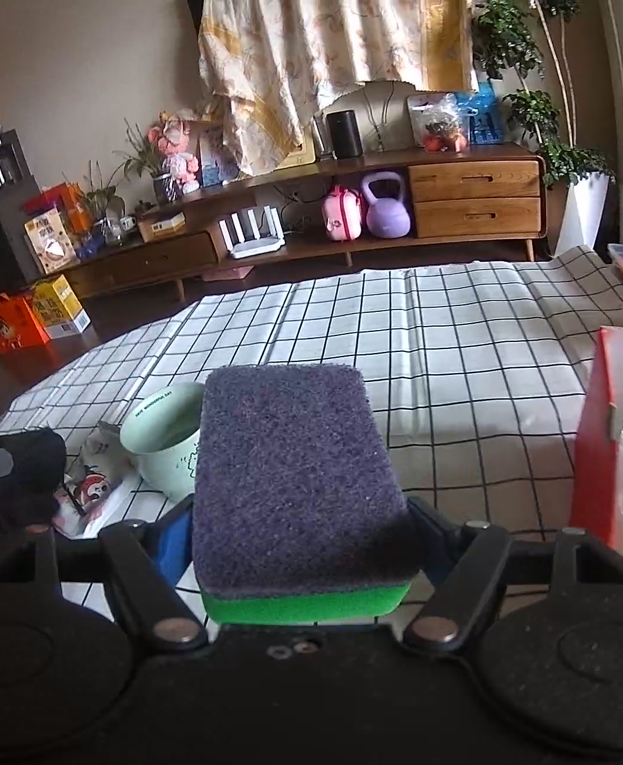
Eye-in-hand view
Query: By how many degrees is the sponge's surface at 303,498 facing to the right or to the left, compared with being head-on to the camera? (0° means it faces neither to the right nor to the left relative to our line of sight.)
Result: right by 4 deg
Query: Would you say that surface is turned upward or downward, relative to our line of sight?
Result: up
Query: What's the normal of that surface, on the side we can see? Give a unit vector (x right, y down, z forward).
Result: (0.07, -0.74, -0.67)
